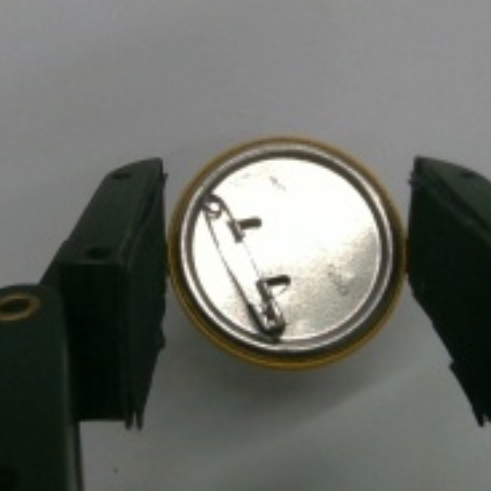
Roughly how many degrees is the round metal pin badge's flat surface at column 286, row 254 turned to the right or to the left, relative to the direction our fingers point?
To the right by 2 degrees
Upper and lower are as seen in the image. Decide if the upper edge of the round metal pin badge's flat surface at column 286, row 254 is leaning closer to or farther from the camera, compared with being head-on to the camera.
Farther from the camera
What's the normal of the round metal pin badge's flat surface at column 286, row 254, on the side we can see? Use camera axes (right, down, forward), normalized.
(0.05, -0.23, -0.97)
